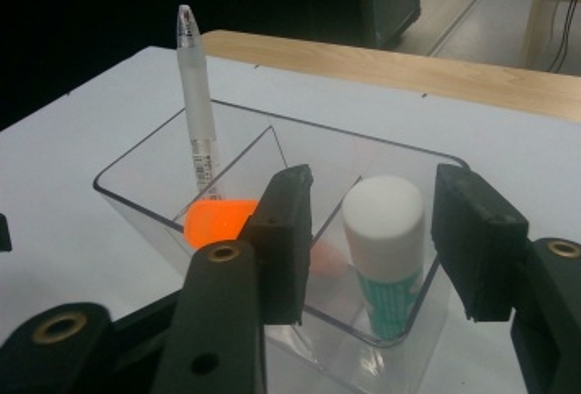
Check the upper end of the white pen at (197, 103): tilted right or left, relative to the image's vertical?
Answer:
Left.
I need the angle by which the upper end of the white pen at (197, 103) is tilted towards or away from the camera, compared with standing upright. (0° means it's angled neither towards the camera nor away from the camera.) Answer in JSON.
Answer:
{"direction": "away", "degrees": 20}
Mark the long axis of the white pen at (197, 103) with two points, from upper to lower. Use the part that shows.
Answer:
(183, 5) and (209, 189)
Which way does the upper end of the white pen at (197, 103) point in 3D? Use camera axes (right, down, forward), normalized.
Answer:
[-0.05, -0.93, -0.36]
